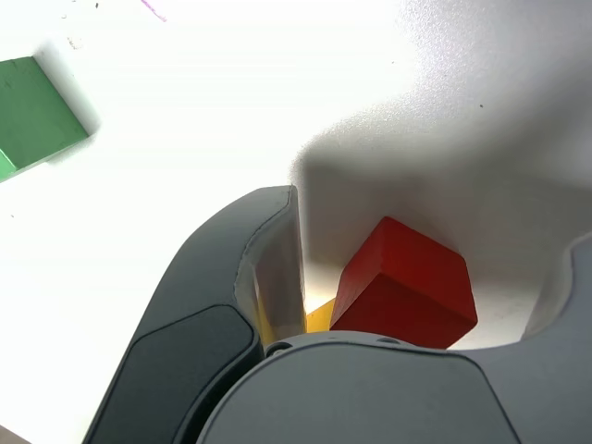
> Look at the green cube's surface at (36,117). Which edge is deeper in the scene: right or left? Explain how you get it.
Normal (right, down, forward): [0.86, -0.19, -0.47]
Result: right
